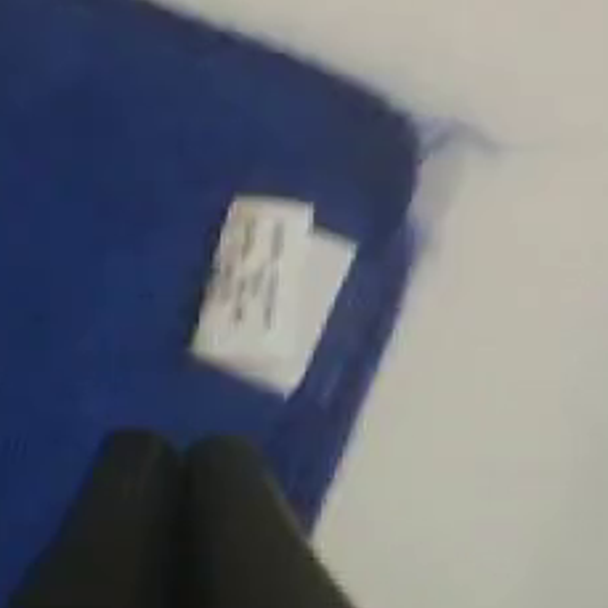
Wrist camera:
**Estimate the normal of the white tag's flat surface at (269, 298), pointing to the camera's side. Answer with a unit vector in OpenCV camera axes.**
(0.06, -0.16, -0.99)

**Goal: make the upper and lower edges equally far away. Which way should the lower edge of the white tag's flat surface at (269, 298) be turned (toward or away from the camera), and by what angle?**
turn it away from the camera by 10 degrees

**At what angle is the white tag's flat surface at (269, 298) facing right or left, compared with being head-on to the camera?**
right by 2 degrees

